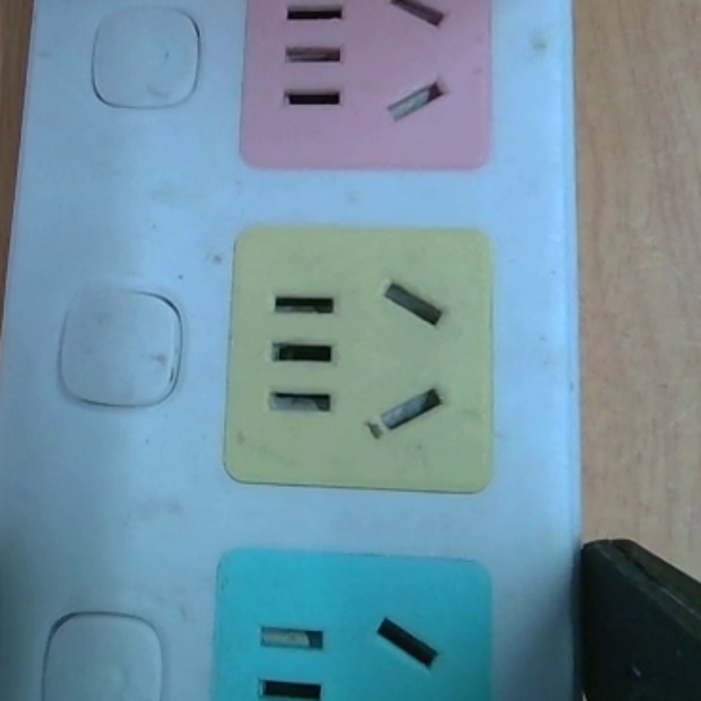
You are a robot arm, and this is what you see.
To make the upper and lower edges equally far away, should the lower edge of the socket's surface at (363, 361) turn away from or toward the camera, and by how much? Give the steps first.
Normal (right, down, forward): (0.02, -0.12, -0.99)
Result: turn it 6° away from the camera
